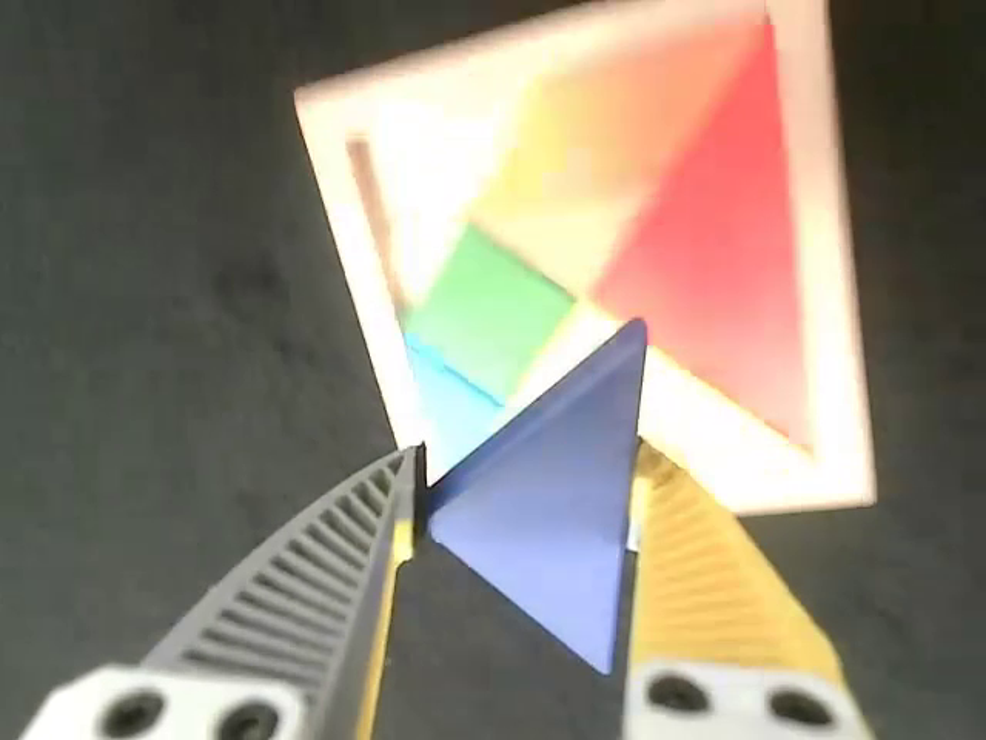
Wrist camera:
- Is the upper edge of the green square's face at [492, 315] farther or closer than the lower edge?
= closer
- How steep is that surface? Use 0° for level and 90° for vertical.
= 4°
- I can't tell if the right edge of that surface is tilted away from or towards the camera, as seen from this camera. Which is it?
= towards the camera
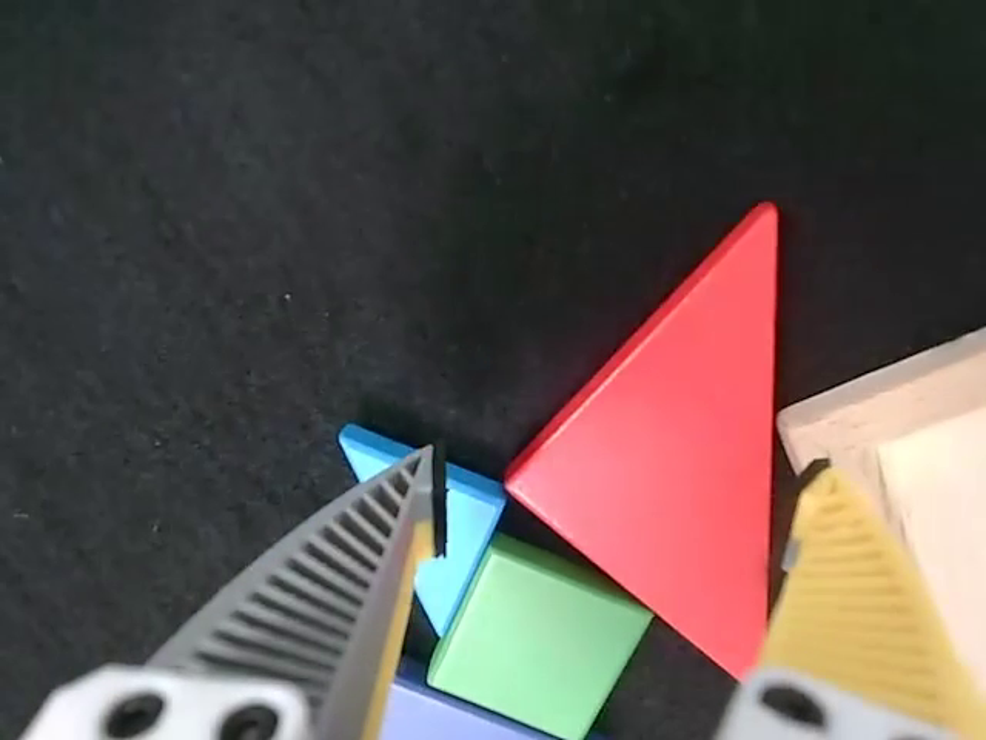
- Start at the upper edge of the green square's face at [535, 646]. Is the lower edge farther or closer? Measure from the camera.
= farther
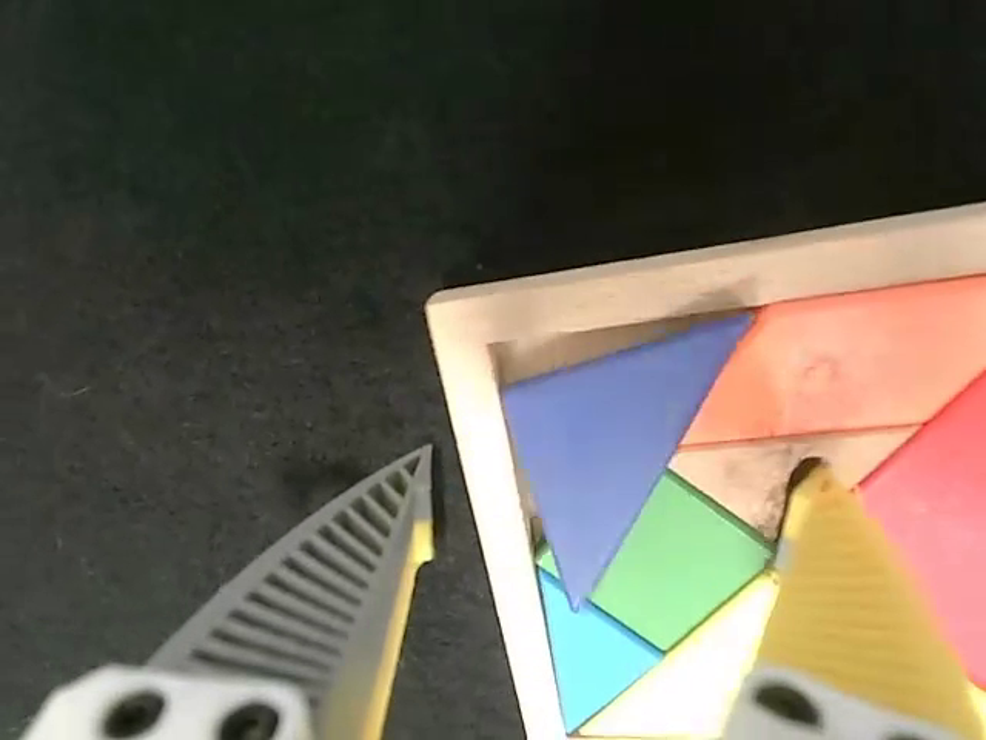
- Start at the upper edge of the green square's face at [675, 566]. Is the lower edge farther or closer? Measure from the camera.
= farther
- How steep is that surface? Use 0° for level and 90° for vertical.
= 0°
